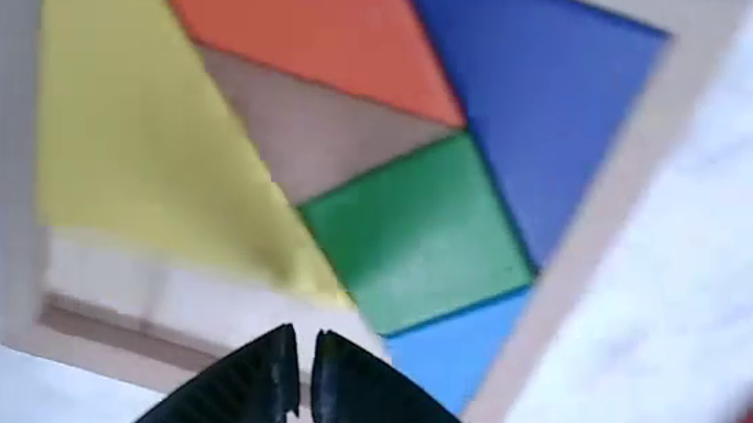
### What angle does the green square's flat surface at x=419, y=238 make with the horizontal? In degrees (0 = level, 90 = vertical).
1 degree

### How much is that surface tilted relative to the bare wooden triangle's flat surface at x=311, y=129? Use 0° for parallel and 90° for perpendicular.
0 degrees

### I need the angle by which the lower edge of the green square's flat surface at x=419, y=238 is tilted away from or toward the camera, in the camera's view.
27 degrees away from the camera

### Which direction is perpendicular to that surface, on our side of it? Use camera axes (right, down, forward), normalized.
[-0.04, 0.42, -0.91]

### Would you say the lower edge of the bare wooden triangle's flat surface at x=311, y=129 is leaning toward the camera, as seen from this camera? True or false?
false

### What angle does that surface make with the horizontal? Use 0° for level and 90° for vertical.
1 degree

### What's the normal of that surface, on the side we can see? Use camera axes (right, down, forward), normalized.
[-0.03, 0.42, -0.91]

